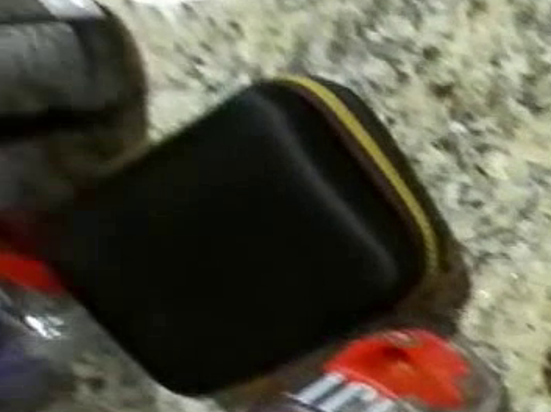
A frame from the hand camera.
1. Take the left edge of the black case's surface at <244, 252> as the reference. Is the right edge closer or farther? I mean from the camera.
Closer.
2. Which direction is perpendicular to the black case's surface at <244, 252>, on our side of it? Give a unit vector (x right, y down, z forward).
(-0.56, 0.13, -0.82)
